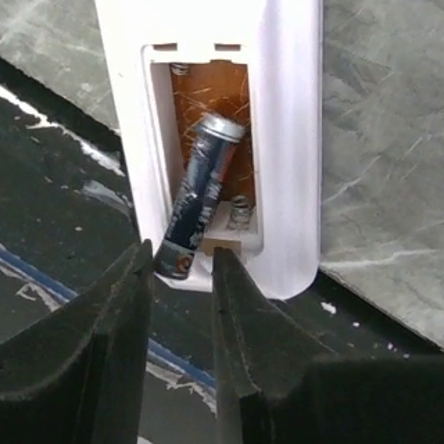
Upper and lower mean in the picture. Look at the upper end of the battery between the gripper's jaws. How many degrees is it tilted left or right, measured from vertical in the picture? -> 19° right
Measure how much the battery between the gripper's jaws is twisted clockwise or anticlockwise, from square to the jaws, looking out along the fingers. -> 21° clockwise
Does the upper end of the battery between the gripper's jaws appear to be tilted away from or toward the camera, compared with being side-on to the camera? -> toward the camera
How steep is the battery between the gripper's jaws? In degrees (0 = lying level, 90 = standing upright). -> 18°
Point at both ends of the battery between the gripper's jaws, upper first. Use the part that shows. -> (x=225, y=117) and (x=168, y=277)
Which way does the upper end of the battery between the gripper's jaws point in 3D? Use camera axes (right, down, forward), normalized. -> x=0.33, y=-0.87, z=-0.38
